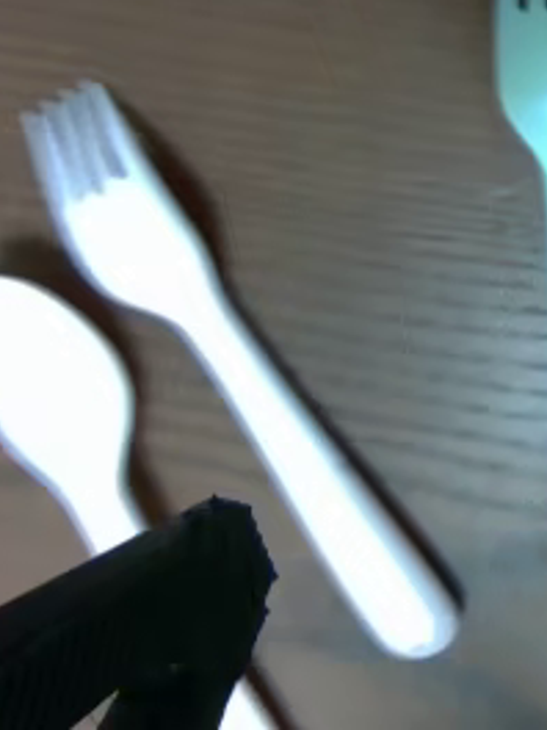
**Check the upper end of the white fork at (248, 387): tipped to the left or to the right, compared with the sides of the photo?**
left

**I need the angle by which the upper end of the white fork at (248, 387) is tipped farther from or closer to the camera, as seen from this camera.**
closer by 7°

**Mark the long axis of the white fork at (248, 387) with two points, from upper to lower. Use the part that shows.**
(41, 102) and (441, 649)

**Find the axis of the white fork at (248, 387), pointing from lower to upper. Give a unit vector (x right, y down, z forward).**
x=-0.56, y=-0.82, z=-0.11

